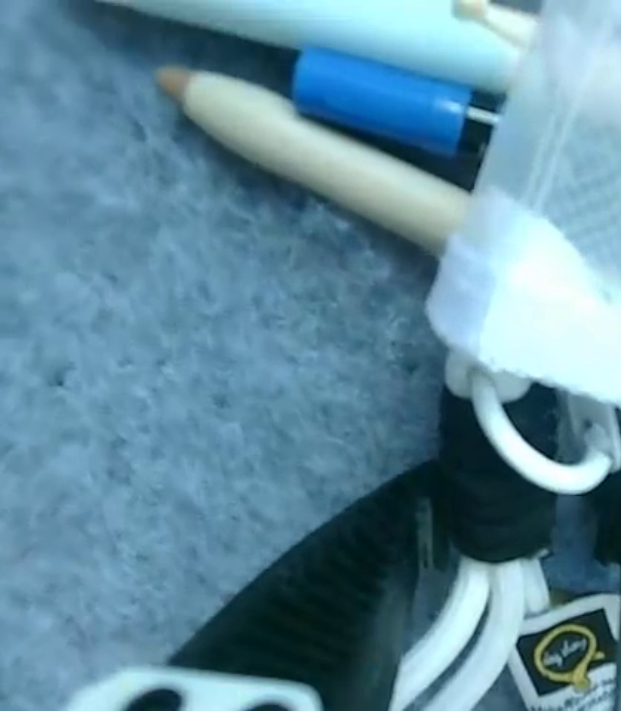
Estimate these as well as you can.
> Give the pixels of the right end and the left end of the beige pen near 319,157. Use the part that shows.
458,228 and 157,75
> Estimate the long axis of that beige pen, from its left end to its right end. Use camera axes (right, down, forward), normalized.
x=0.87, y=0.44, z=-0.19
